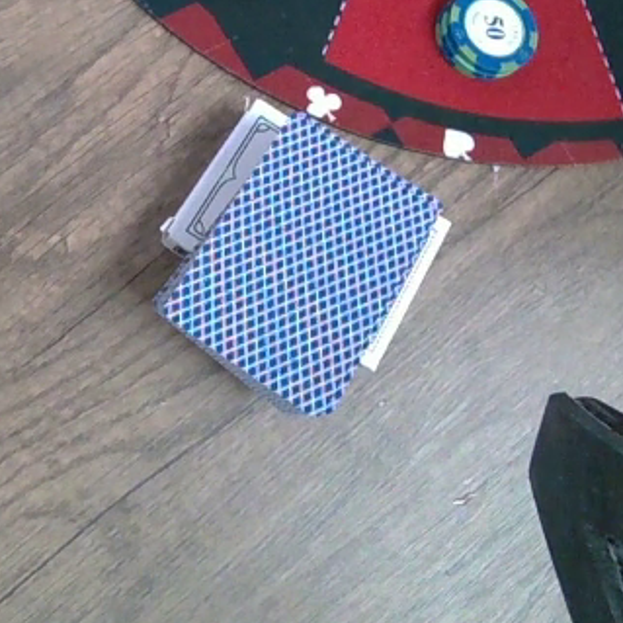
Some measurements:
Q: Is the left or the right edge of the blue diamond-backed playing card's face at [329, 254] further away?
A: Right
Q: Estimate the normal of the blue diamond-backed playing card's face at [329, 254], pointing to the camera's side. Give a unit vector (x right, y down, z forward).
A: x=0.26, y=-0.05, z=-0.96
